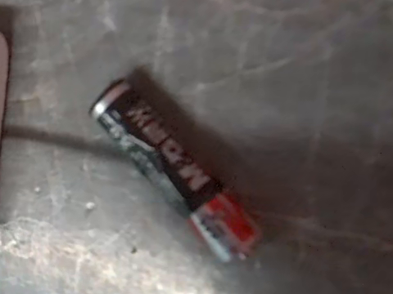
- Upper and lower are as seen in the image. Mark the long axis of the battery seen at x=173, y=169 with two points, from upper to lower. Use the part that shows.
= x=104, y=90 and x=248, y=254
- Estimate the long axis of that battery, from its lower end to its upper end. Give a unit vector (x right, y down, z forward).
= (-0.66, -0.75, 0.07)
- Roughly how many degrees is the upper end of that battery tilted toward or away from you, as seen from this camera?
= 4° away from me
